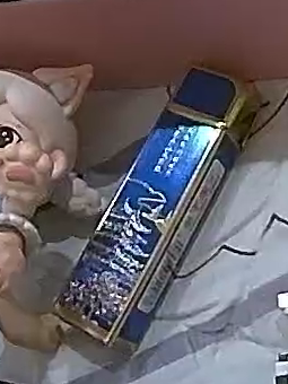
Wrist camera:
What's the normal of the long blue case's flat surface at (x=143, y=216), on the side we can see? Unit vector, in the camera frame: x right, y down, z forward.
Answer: (-0.38, -0.36, -0.85)
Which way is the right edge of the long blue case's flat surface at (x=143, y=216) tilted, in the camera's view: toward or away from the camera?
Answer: Toward
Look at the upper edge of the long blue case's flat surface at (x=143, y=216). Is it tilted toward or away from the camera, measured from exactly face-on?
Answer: Away
